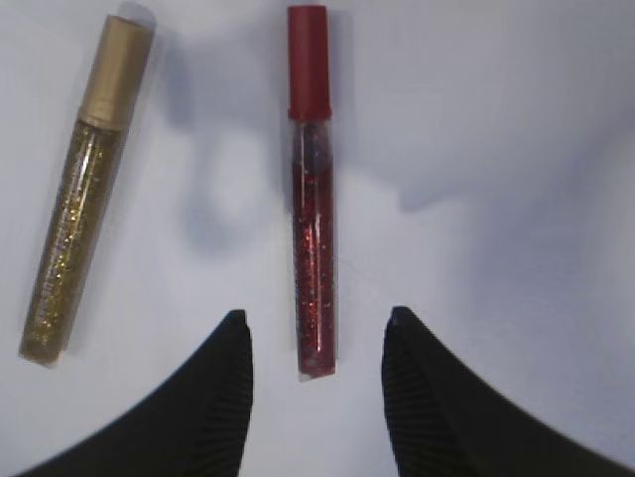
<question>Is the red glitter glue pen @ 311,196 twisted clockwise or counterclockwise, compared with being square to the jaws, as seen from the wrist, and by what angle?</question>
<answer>CCW by 1°</answer>
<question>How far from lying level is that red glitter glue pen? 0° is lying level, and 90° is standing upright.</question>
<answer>1°</answer>
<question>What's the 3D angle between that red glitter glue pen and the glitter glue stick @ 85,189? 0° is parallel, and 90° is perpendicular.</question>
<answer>23°</answer>
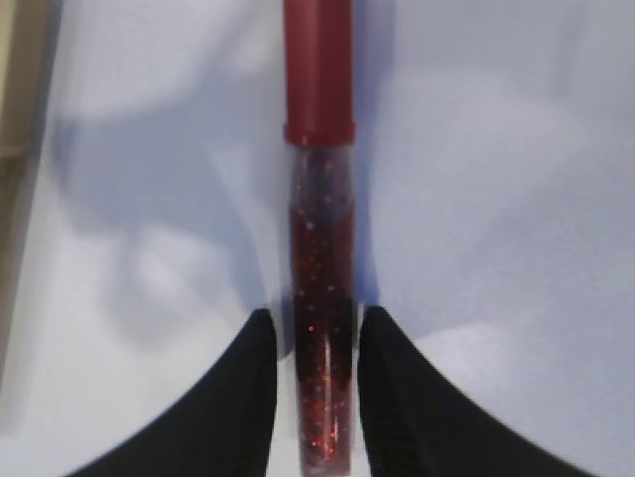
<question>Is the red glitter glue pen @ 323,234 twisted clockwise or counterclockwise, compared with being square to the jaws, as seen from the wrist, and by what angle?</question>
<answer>CCW by 1°</answer>
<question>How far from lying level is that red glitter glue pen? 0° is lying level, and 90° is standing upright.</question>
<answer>1°</answer>
